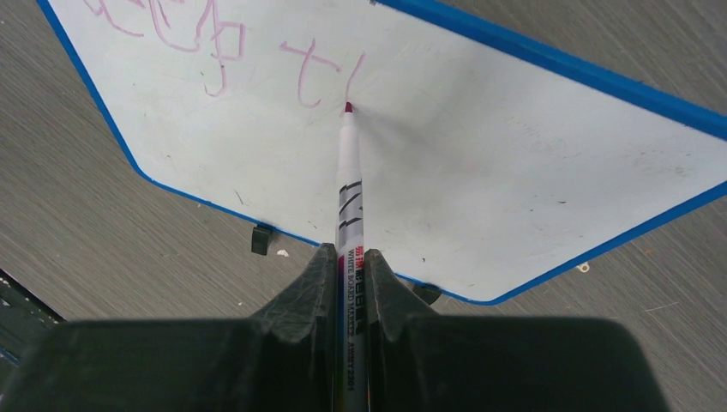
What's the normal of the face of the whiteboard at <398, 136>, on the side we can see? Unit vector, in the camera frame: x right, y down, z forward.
[-0.28, 0.82, -0.50]
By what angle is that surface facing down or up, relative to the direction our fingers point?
down by 9 degrees
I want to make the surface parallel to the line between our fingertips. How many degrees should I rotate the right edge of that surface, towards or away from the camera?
turn it away from the camera by 17 degrees
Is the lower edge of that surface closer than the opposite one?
no
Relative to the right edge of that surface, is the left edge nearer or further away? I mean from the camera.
further away
